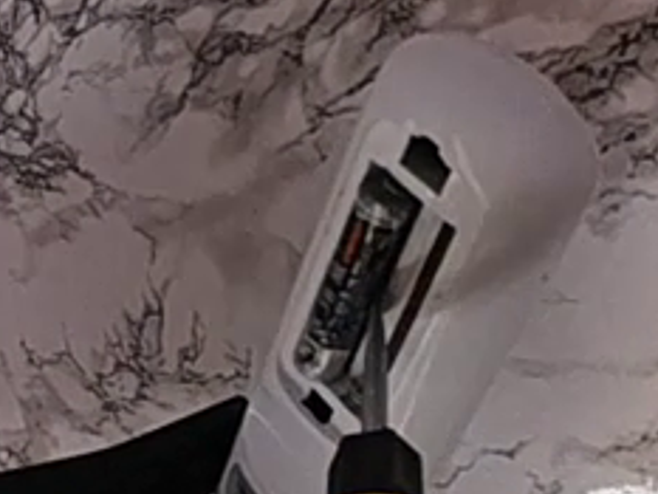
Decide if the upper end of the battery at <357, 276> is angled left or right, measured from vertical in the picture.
Right.
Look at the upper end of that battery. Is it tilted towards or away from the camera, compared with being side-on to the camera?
Towards.
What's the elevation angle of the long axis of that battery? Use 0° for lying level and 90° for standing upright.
3°.
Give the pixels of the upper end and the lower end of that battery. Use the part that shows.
<399, 175> and <314, 377>
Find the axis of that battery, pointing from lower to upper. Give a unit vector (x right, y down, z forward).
[0.31, -0.79, -0.52]
